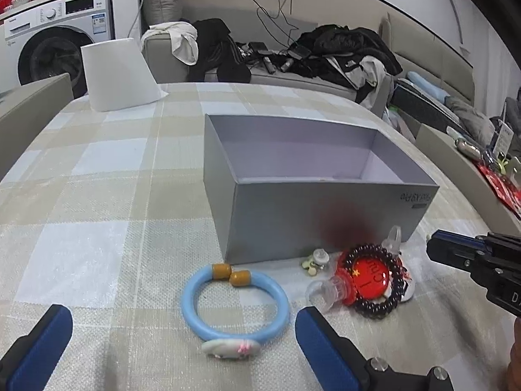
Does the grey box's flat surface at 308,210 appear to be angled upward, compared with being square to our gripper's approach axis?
No.
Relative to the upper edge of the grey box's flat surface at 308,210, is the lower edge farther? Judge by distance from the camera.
Yes.
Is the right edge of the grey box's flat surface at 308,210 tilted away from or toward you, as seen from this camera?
Away.
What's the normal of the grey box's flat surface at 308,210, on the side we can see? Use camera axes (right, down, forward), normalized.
(0.26, 0.59, -0.76)
